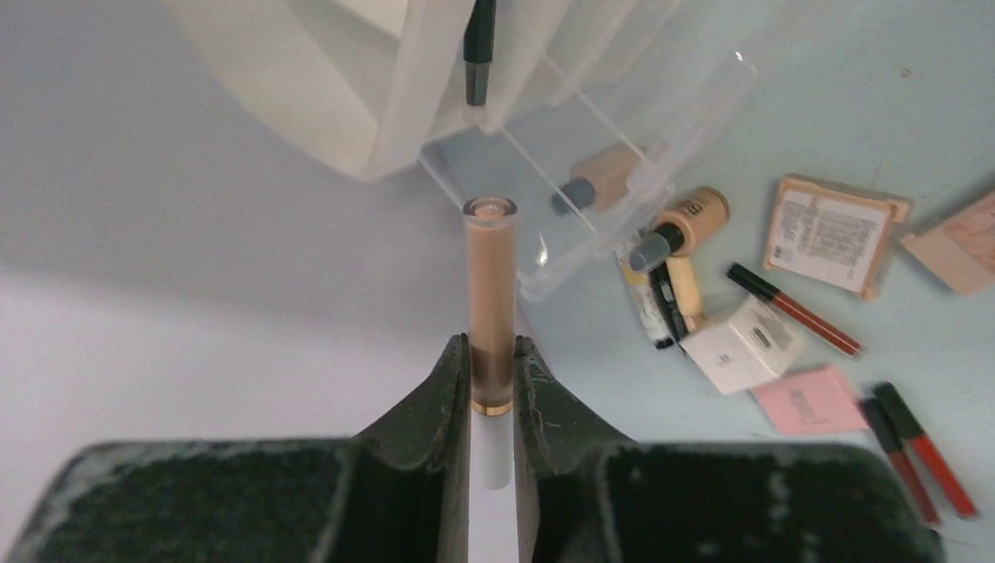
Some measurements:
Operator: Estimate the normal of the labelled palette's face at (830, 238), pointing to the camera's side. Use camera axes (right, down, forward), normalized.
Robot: x=-0.73, y=0.46, z=-0.51
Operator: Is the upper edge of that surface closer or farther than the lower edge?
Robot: closer
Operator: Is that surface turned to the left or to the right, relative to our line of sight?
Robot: left
